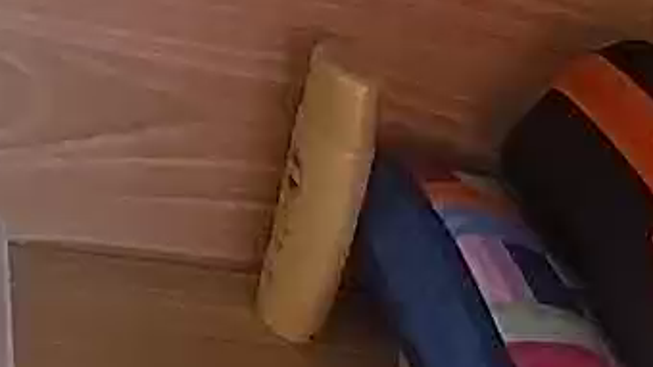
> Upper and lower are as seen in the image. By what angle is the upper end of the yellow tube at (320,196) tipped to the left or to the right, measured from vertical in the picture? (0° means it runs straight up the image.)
13 deg to the right
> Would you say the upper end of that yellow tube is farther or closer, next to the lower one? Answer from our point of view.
closer
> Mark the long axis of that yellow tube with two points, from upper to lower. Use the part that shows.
(349,49) and (282,341)
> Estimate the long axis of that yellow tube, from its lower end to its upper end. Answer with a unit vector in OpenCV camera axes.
x=0.24, y=-0.89, z=-0.38
